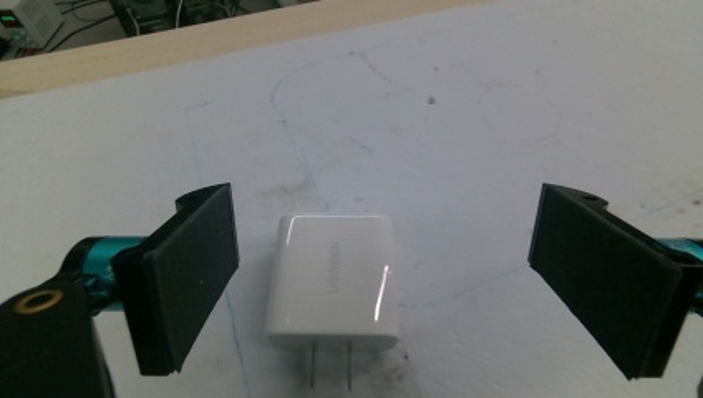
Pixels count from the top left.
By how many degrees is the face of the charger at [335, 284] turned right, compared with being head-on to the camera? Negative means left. 0
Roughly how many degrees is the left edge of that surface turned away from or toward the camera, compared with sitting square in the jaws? toward the camera by 2°
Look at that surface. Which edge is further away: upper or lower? the upper edge
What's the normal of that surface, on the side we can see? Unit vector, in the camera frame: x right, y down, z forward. (0.03, -0.57, -0.82)
